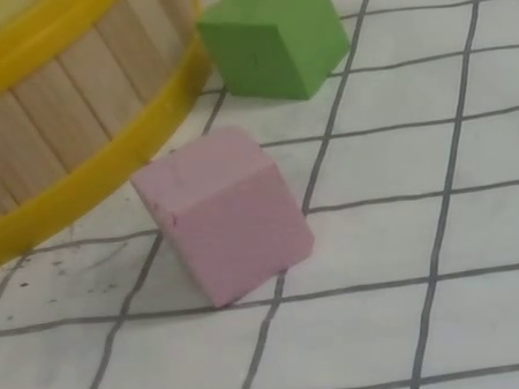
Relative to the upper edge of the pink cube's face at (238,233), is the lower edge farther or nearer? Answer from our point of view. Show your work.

Normal (right, down, forward): [0.35, 0.44, -0.83]
Result: farther

